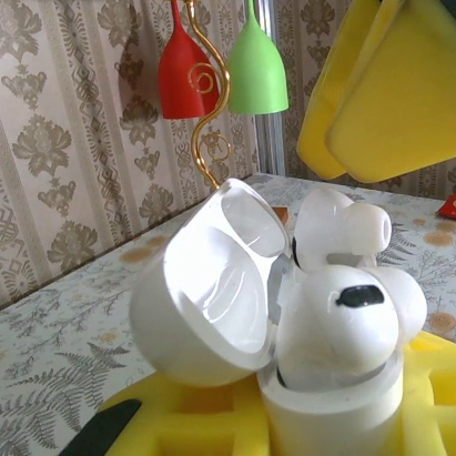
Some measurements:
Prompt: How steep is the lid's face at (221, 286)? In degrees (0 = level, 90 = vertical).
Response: 50°.

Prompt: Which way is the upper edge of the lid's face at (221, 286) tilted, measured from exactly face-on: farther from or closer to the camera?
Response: Farther.

